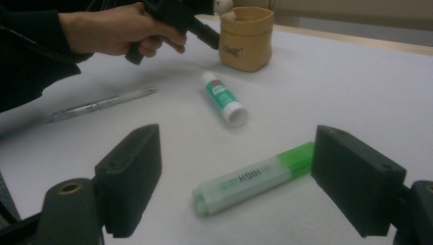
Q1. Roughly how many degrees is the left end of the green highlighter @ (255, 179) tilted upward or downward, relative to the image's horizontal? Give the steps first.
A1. Ends: left (194, 205); right (319, 152)
Result: Downward by 23 deg

